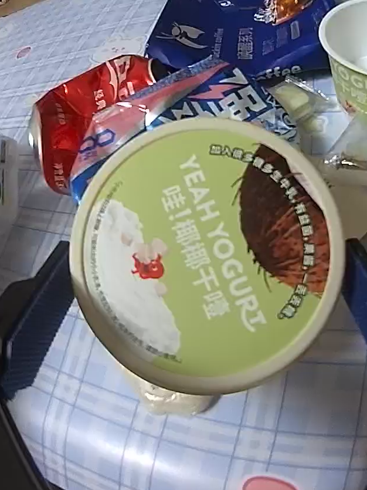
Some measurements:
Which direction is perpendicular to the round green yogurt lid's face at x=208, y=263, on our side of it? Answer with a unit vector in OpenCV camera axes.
x=-0.15, y=-0.13, z=-0.98
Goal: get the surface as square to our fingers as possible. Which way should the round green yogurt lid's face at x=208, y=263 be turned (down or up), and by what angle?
Turn it 37° down.
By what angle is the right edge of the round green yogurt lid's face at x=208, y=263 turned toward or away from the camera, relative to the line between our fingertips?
5° toward.
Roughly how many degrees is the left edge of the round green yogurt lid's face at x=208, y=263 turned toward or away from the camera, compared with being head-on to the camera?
5° away.
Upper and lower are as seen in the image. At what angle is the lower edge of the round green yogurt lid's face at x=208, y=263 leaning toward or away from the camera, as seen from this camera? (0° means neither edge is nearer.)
4° toward.
